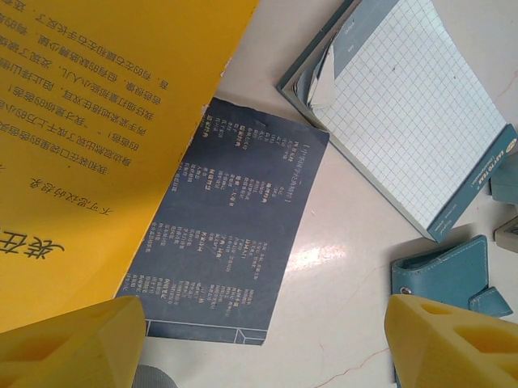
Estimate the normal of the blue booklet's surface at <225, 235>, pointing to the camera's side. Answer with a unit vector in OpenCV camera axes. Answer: (0.28, 0.20, -0.94)
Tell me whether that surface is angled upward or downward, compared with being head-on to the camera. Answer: downward
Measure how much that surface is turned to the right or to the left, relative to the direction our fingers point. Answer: 18 deg to the right
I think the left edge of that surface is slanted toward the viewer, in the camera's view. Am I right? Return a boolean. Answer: true
